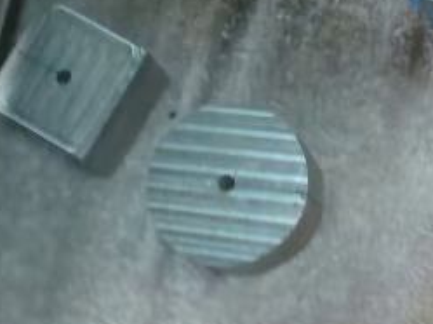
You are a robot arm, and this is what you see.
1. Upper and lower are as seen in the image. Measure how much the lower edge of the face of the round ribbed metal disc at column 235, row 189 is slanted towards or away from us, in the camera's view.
8 deg towards
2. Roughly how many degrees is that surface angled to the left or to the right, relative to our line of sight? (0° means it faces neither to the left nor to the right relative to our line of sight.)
13 deg left
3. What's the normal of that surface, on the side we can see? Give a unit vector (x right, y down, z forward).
x=-0.24, y=-0.16, z=-0.96
